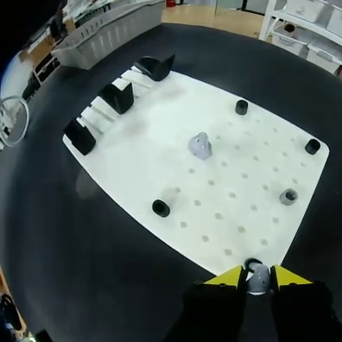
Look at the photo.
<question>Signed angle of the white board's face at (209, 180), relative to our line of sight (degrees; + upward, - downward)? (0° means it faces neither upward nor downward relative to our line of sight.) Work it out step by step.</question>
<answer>Normal (right, down, forward): [-0.25, -0.43, -0.87]
Result: 23</answer>
